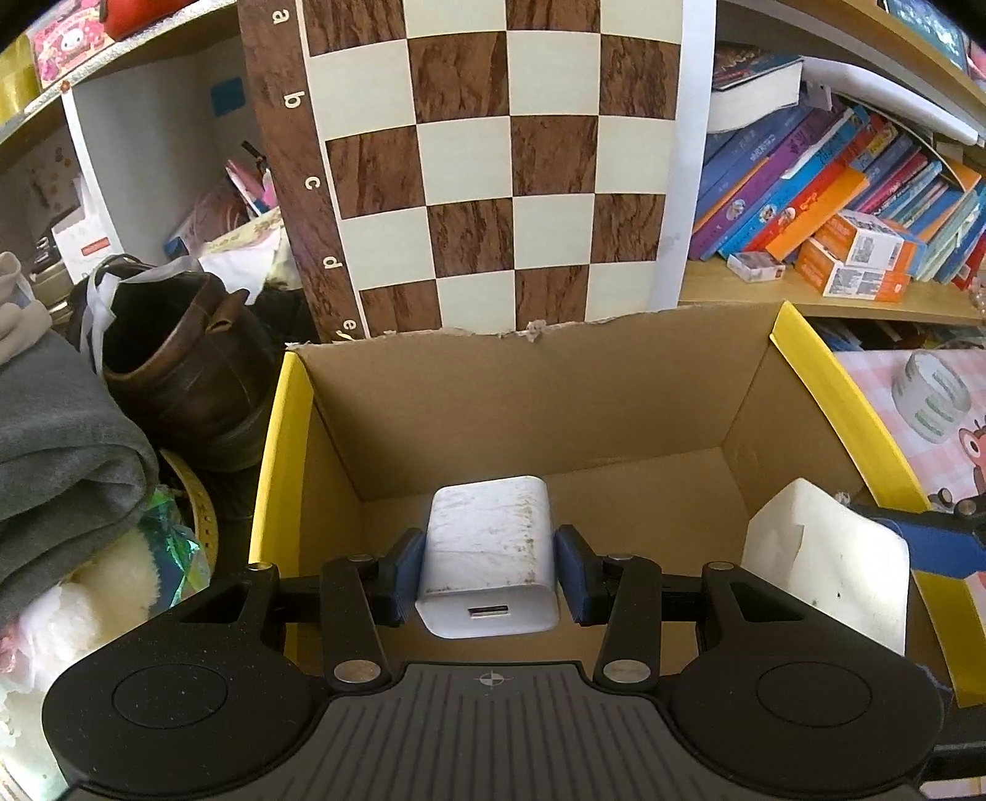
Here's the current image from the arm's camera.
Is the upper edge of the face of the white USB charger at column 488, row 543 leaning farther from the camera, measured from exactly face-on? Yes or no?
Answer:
Yes.
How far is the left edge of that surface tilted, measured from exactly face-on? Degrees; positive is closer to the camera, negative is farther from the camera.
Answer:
-10
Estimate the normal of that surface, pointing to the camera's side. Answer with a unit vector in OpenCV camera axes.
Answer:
(-0.14, -0.76, -0.63)
